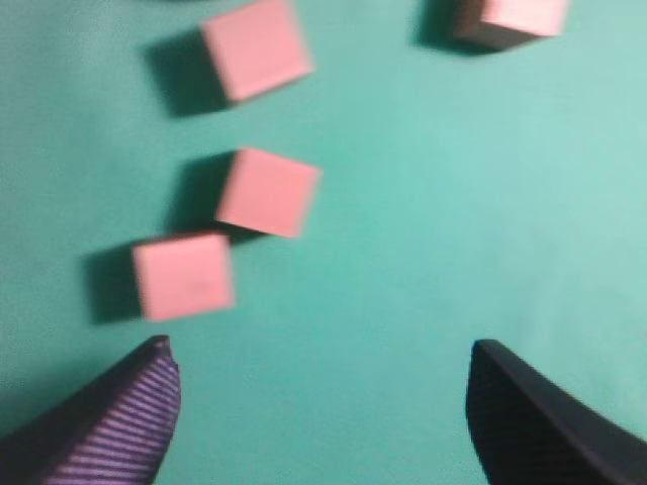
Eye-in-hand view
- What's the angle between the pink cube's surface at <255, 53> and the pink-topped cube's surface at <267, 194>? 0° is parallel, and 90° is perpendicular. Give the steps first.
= Normal (right, down, forward): x=0.21, y=0.19, z=-0.96
Other normal: x=0.20, y=0.18, z=-0.96
Result: 1 degree
